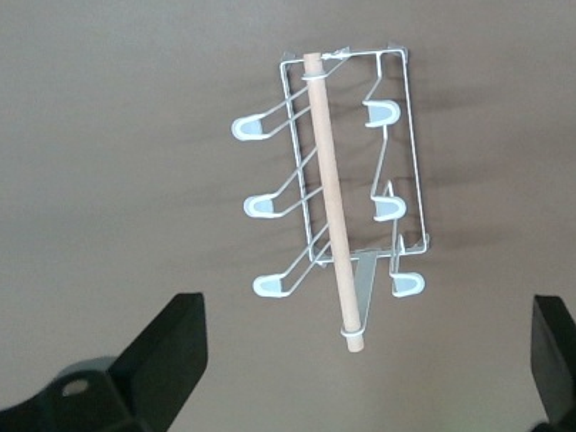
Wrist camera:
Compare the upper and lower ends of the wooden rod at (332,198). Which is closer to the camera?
upper
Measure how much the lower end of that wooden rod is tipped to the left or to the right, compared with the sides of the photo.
right by 8 degrees
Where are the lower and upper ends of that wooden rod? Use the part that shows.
(355,352) and (311,53)
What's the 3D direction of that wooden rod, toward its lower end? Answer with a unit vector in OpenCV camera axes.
[0.17, 0.93, 0.33]
